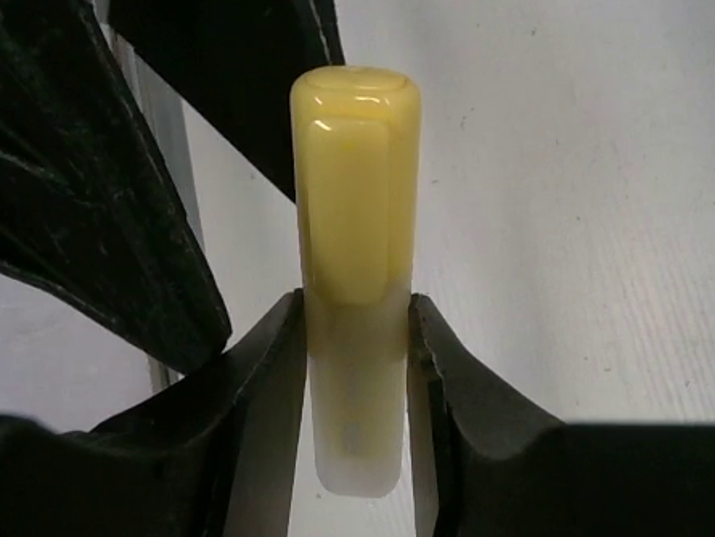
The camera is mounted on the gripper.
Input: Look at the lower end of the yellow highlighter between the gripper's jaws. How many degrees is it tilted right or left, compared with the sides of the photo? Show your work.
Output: Ends: lower [361, 498]; upper [352, 66]
Result: Right by 1°.
